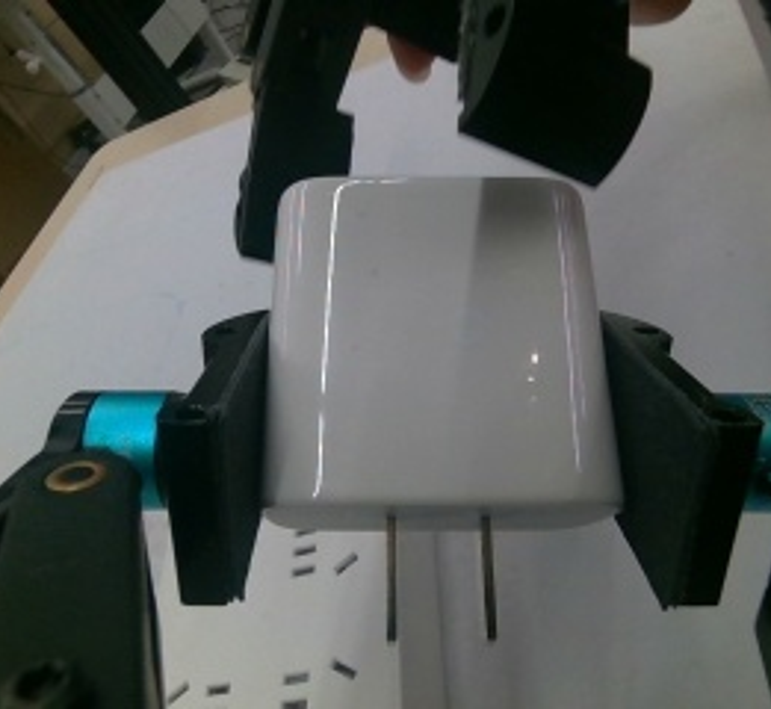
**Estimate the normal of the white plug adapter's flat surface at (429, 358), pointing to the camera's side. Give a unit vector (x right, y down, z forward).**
[-0.01, -0.34, -0.94]

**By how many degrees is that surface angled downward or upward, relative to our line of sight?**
upward by 20 deg

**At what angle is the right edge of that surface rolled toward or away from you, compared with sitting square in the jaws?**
toward me by 2 deg

